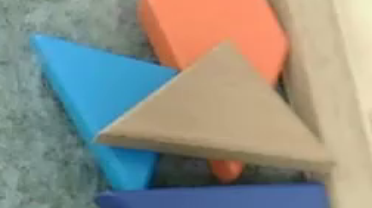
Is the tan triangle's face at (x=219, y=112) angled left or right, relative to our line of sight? Right
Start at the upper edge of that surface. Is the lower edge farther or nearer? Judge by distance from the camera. Nearer
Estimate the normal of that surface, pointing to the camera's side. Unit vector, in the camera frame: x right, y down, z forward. [0.33, -0.43, -0.84]
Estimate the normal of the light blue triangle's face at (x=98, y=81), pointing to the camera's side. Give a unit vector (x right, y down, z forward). [0.35, -0.42, -0.84]
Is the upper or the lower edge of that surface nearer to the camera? Lower
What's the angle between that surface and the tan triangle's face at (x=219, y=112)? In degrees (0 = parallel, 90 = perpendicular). 2°
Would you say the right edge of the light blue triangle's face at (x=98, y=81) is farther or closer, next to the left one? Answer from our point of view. Farther
